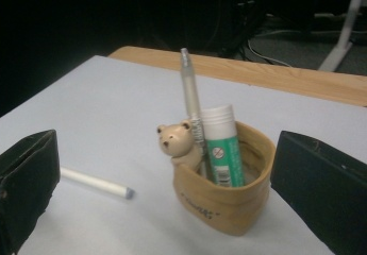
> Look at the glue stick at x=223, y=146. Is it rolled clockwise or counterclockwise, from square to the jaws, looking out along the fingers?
CCW
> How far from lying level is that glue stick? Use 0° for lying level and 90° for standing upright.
53°
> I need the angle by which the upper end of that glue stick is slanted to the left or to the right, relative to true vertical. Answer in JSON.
{"direction": "left", "degrees": 10}
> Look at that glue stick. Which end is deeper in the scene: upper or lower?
the lower end
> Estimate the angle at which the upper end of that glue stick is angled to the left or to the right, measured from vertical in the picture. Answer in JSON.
{"direction": "left", "degrees": 10}
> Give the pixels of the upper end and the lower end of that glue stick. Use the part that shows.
x=215, y=107 and x=230, y=187
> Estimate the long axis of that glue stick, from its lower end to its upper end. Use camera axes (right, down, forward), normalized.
[-0.19, -0.98, -0.10]
